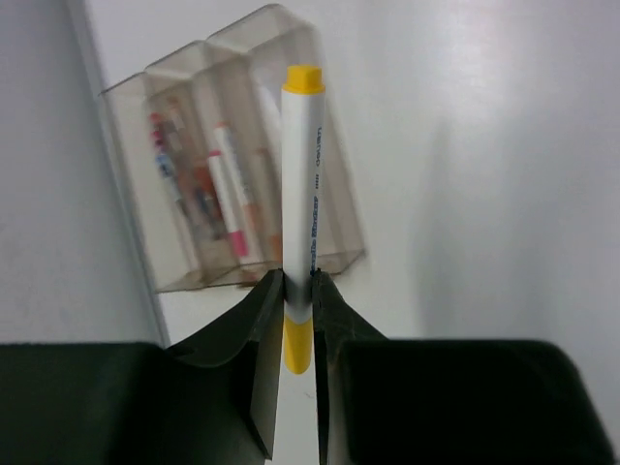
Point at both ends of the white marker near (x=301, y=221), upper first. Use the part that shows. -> (x=303, y=65) and (x=299, y=373)
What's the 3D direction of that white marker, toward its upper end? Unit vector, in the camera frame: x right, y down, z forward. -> [0.02, -0.86, -0.52]
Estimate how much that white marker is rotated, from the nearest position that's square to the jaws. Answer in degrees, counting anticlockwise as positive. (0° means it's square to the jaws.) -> -2
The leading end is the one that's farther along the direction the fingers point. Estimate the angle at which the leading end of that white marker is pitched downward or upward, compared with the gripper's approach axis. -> Up by 71°
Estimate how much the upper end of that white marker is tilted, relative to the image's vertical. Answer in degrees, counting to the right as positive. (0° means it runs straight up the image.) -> 1
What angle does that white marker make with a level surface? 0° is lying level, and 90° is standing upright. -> 13°
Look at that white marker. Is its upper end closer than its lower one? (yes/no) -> Yes
